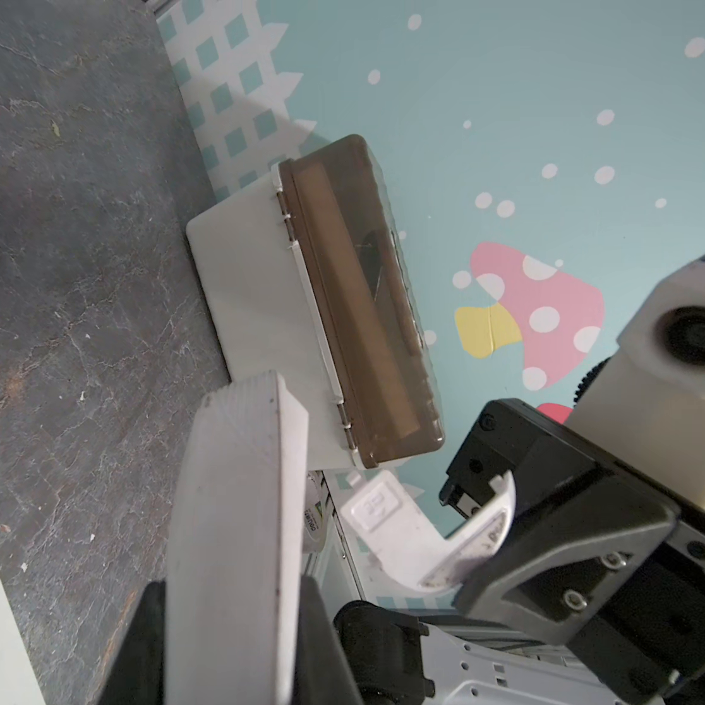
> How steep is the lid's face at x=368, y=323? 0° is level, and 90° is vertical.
78 deg
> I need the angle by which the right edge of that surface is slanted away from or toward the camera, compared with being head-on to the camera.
4 deg away
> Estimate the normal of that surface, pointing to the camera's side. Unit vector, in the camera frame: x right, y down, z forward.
(0.04, 0.11, -0.99)
